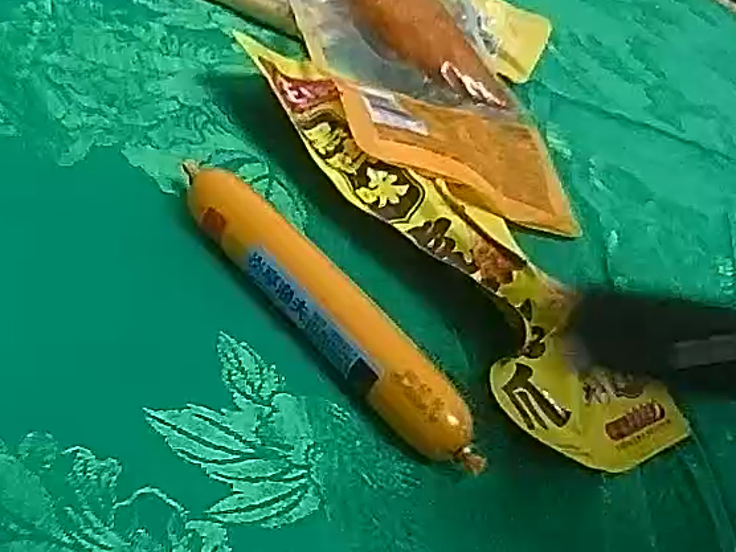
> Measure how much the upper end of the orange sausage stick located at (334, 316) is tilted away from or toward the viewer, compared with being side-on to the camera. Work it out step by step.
Ends: upper (182, 167); lower (477, 473)
Axis, lower to upper (right, down, forward): [-0.68, -0.67, 0.31]
Result: Away by 19 deg
